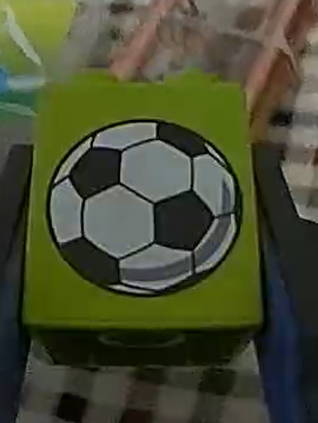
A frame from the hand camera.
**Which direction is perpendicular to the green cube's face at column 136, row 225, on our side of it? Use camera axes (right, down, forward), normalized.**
x=0.03, y=-0.33, z=-0.94

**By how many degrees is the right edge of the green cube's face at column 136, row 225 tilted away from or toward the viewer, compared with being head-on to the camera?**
0 degrees.

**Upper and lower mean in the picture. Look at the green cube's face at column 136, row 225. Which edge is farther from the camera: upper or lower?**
The upper edge.

